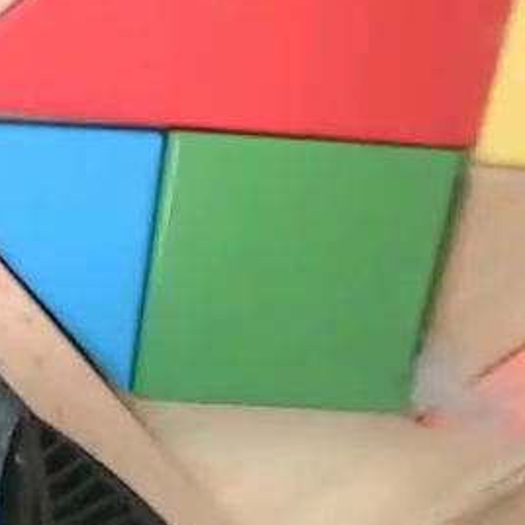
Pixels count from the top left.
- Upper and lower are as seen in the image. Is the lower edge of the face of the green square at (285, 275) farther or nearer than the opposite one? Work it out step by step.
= Normal (right, down, forward): (0.37, 0.24, -0.90)
Result: farther
